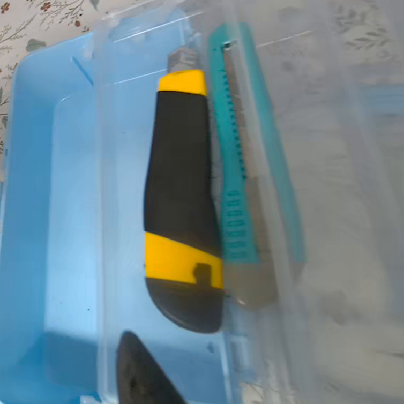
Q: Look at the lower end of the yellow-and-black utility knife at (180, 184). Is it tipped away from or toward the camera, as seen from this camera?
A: toward the camera
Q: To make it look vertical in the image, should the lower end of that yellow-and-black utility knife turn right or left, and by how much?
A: turn it left by 1 degree
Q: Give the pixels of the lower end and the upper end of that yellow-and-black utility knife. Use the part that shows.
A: (183, 329) and (178, 47)
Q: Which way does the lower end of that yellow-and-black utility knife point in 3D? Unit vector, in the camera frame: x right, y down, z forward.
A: (0.01, 0.95, -0.32)
